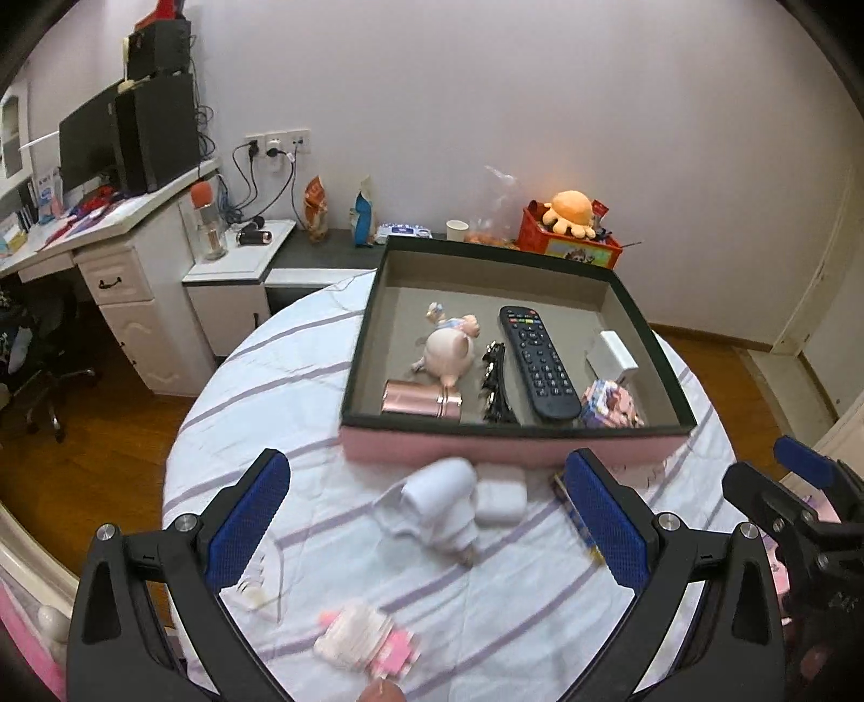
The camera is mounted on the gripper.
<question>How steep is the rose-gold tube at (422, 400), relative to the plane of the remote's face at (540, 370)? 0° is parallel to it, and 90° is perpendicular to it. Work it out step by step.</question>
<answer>Ends: right (462, 405); left (383, 394)
Axis, left to right (right, down, forward): (0.99, 0.14, 0.00)
Other normal: (0.09, -0.72, -0.69)
Result: 0°</answer>
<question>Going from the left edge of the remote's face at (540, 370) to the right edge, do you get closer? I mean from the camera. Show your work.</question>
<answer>Normal (right, down, forward): (0.09, -0.72, -0.69)
Result: No</answer>
